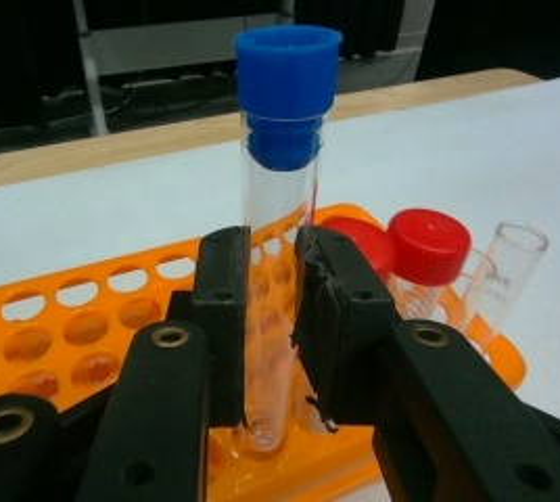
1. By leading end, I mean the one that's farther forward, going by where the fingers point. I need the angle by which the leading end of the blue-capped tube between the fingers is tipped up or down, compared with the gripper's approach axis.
73° down
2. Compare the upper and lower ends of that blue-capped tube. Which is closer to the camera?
The upper end
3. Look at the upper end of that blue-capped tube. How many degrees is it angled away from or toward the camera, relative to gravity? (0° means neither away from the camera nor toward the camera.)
6° away from the camera
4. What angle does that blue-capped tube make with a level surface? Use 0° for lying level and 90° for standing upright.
84°
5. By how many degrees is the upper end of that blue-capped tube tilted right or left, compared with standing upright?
2° left
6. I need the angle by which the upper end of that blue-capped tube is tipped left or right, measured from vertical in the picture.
4° right
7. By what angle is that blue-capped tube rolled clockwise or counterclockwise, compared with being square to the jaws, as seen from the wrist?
0°
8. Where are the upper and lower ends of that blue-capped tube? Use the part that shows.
291,25 and 262,453
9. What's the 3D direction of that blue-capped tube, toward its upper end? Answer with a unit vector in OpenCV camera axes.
(0.06, -0.83, -0.56)
